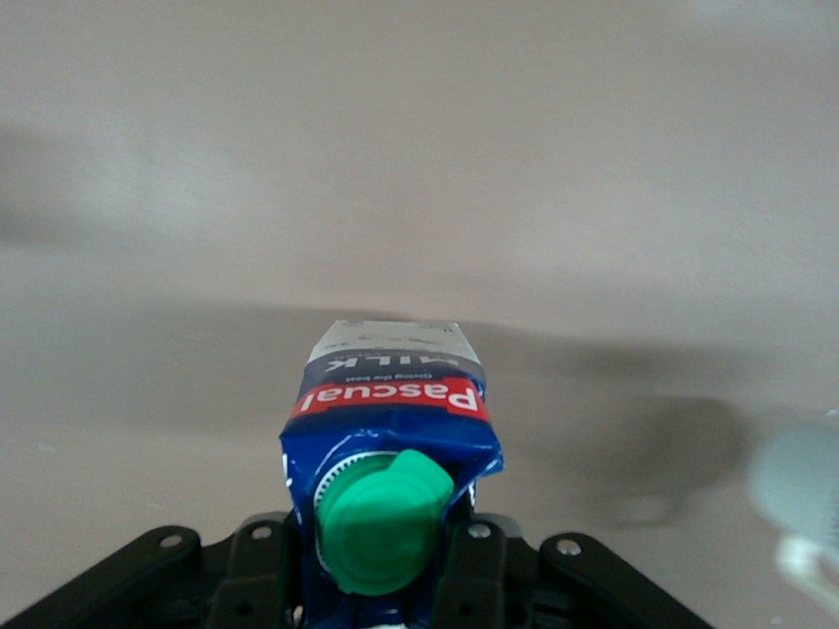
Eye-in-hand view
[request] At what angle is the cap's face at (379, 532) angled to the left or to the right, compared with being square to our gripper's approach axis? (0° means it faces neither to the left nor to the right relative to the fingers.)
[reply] To the right by 6°
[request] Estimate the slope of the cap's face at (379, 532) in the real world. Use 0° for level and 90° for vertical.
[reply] 9°
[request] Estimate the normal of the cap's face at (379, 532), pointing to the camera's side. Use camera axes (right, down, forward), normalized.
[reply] [0.09, 0.00, -1.00]
